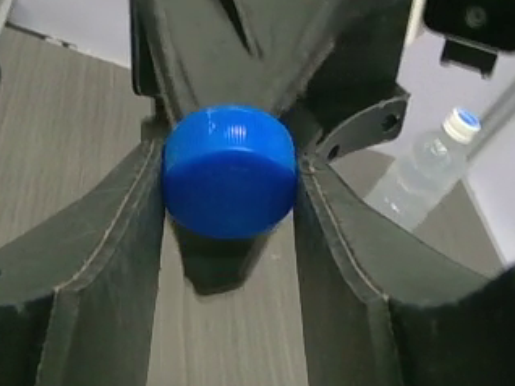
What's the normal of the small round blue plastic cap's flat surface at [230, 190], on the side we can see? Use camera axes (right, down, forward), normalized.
x=0.05, y=0.69, z=-0.73
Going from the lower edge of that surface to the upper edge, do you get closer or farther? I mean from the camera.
closer
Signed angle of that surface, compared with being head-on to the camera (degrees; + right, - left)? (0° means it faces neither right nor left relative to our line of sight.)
1
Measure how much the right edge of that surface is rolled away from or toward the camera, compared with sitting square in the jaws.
2° away
